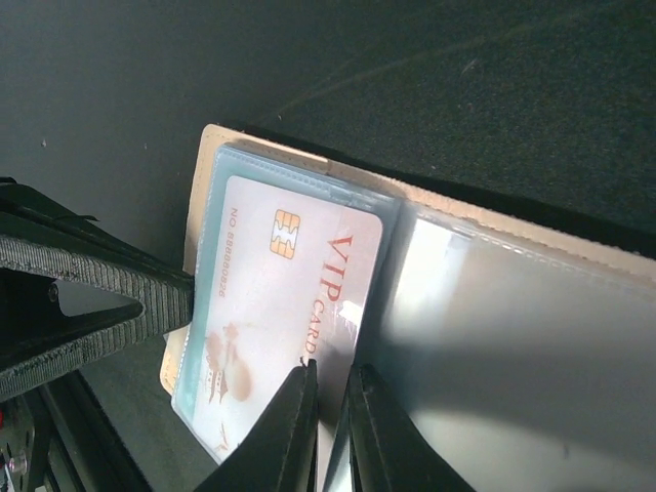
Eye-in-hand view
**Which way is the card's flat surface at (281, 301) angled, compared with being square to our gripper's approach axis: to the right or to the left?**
To the left.

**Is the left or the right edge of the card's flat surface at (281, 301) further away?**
The left edge.

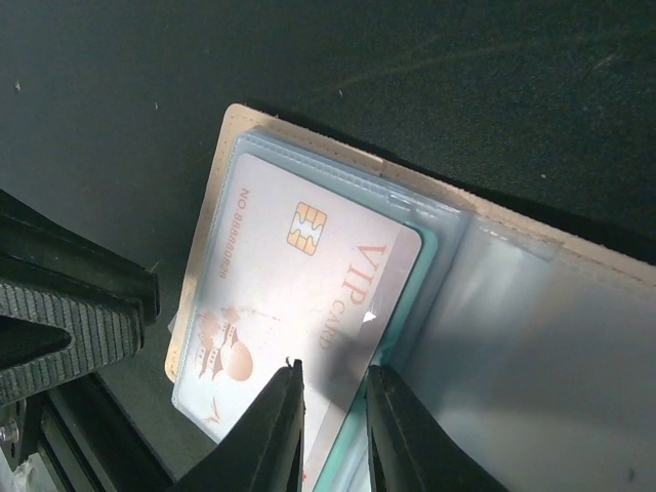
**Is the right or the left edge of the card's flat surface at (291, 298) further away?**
The left edge.

